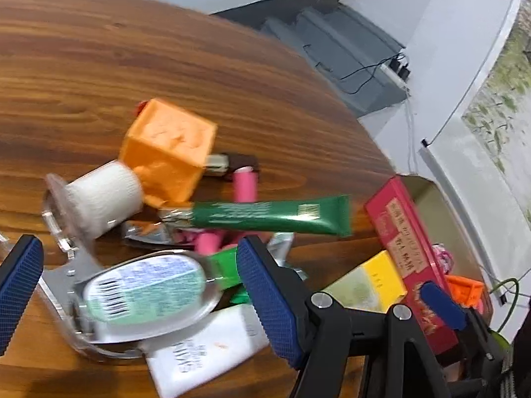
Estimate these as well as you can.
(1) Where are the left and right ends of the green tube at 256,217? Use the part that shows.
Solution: 159,214 and 351,215
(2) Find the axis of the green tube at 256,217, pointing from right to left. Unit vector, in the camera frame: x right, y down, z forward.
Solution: [-0.99, 0.00, 0.11]
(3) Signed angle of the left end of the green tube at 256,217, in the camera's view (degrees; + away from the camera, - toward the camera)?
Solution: 9
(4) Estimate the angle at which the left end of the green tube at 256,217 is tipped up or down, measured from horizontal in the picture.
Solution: 0 deg
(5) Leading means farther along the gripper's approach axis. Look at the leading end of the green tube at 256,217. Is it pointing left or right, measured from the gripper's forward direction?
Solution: left
